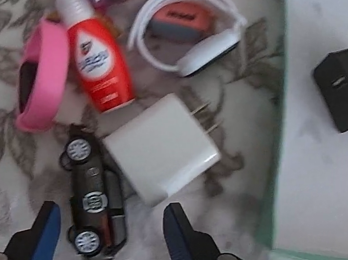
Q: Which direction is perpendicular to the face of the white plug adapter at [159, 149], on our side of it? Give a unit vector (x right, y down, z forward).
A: (0.01, -0.24, -0.97)
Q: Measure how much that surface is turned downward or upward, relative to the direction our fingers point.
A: up by 28 degrees
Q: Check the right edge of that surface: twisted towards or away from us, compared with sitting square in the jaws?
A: towards
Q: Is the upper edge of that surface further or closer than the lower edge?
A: further
